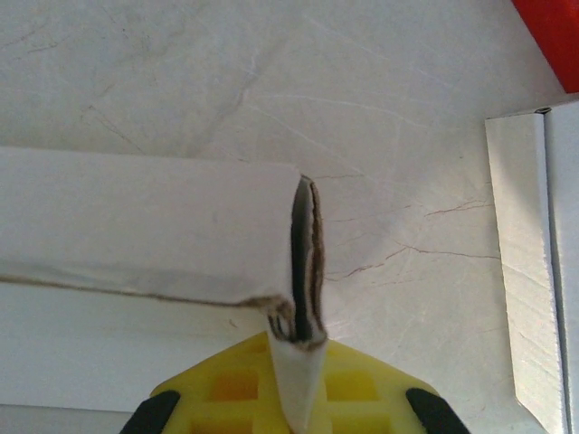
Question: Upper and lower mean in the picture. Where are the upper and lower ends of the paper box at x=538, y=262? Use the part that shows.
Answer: x=531, y=109 and x=547, y=432

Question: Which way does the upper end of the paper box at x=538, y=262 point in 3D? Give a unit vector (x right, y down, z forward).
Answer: [-0.20, -0.95, -0.23]

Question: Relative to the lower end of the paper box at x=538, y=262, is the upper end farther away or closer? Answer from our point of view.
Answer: closer

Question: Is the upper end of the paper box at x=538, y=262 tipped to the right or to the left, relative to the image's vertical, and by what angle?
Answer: 3 deg left

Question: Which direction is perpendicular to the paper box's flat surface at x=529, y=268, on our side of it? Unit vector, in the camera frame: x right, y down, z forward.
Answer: [-0.97, 0.23, 0.00]

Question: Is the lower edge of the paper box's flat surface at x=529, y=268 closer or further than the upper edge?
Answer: further

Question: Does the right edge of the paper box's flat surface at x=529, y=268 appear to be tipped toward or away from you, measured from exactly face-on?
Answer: toward

